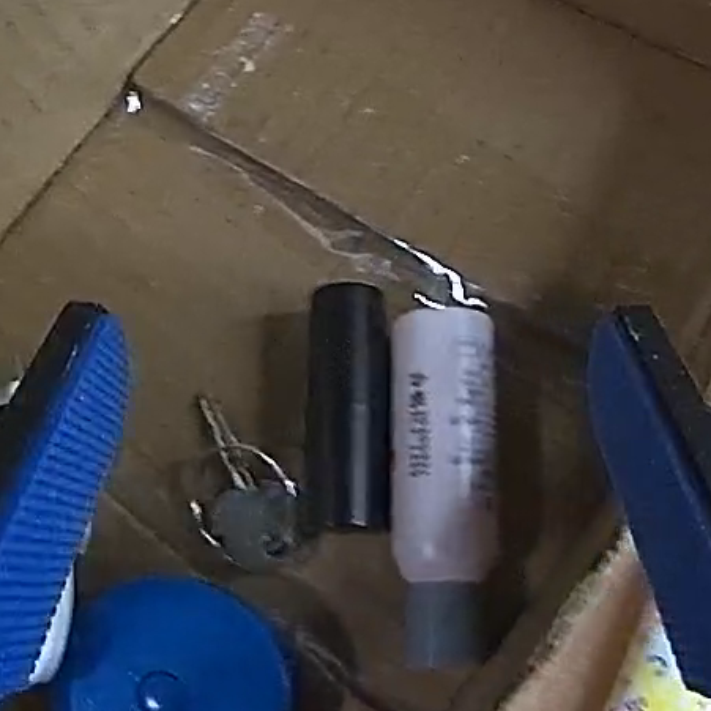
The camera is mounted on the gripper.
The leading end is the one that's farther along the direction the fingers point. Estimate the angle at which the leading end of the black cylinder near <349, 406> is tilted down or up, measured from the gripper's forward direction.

42° up

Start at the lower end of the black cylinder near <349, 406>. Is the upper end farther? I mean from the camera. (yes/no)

yes

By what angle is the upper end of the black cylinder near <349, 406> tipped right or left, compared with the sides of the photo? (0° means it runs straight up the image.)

2° right

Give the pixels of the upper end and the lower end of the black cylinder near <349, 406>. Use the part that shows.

<353, 282> and <345, 529>

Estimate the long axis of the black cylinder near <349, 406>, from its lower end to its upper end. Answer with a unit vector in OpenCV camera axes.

x=0.03, y=-0.96, z=0.28

